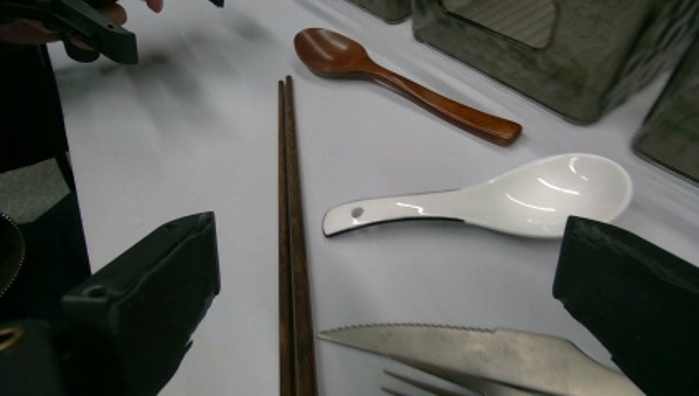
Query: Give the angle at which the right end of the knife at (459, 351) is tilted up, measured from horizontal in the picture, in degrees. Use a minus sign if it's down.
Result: -8
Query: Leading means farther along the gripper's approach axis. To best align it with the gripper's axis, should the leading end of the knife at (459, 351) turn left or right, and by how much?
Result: Turn it right by 75°
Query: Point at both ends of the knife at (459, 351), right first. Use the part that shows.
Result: (639, 376) and (319, 332)
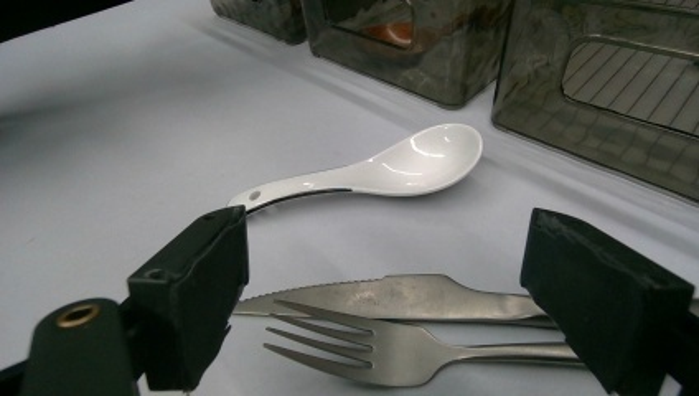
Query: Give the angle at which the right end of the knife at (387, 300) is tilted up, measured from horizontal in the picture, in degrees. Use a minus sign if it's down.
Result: -1
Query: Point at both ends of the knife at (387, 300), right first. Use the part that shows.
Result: (552, 302) and (235, 298)
